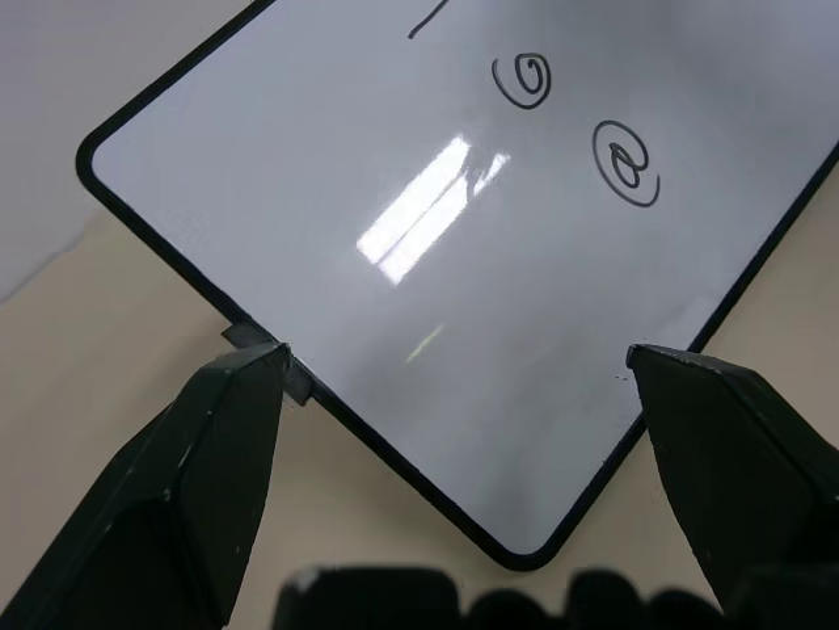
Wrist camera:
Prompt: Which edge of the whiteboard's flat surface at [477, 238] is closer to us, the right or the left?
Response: left

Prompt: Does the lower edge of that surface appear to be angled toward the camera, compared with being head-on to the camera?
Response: yes

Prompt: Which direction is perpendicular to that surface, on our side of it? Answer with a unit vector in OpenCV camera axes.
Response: x=0.12, y=-0.21, z=-0.97

